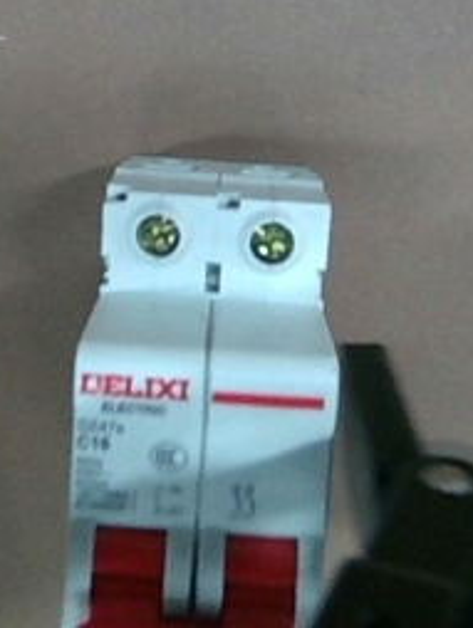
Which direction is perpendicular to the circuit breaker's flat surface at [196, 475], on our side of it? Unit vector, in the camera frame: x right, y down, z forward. x=0.00, y=0.25, z=-0.97
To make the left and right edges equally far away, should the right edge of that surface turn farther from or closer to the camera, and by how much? Turn it farther from the camera by 3 degrees
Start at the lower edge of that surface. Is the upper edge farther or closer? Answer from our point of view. Closer
